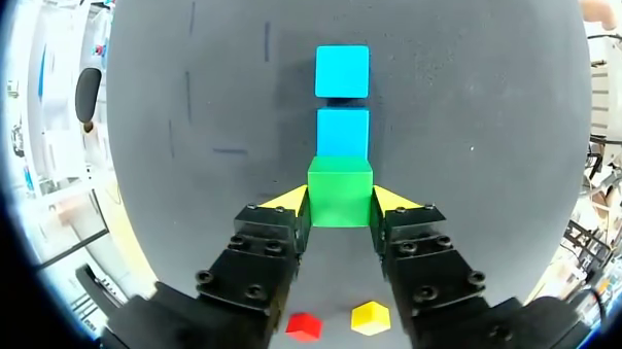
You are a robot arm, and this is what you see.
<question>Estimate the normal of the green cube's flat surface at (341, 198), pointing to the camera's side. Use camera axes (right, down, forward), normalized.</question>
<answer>x=-0.14, y=0.29, z=-0.95</answer>
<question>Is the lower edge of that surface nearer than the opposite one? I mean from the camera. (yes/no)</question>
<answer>No</answer>
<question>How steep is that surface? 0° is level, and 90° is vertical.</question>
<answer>5 degrees</answer>
